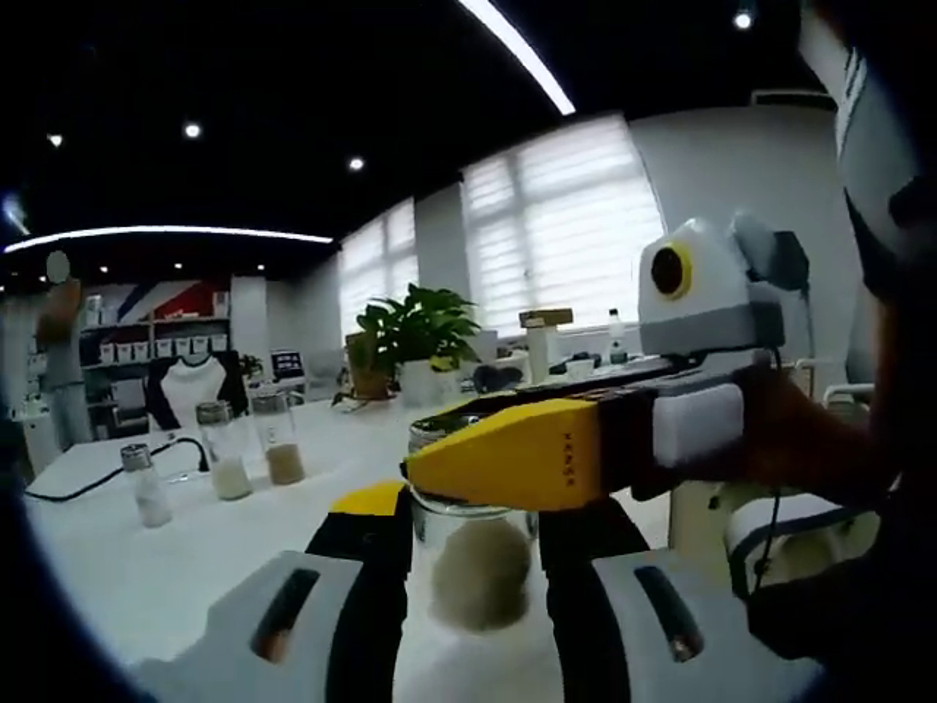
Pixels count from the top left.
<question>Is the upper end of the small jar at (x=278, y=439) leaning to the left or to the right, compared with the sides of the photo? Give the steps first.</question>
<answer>Ends: upper (x=269, y=393); lower (x=289, y=483)
Result: To the left</answer>
